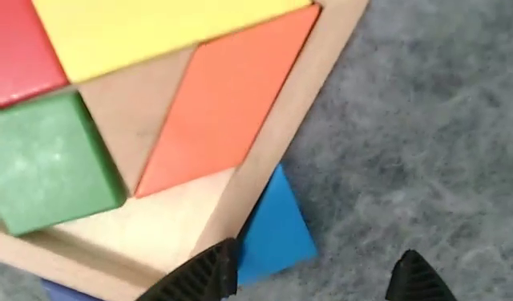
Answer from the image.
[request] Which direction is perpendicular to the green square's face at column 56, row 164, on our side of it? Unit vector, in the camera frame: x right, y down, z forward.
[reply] [0.03, 0.23, -0.97]
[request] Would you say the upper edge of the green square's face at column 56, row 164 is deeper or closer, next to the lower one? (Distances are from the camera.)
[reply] Closer.
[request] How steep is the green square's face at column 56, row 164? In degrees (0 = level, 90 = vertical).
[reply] 2 degrees.
